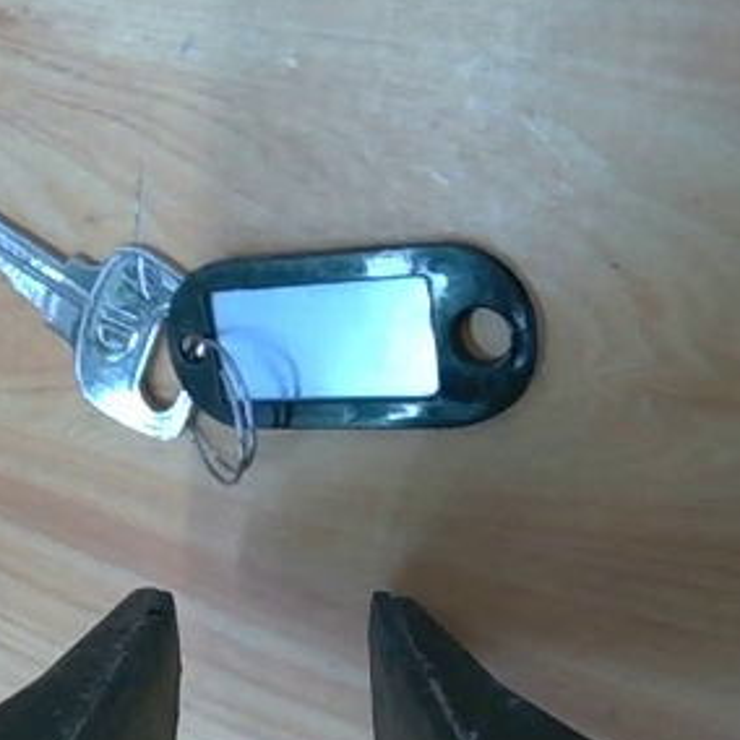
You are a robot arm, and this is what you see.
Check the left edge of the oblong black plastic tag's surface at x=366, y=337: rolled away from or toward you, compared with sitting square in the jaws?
away

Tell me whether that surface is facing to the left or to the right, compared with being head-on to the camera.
left

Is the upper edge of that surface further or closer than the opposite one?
closer

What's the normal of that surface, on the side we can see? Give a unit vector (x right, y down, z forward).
x=-0.41, y=0.28, z=-0.87

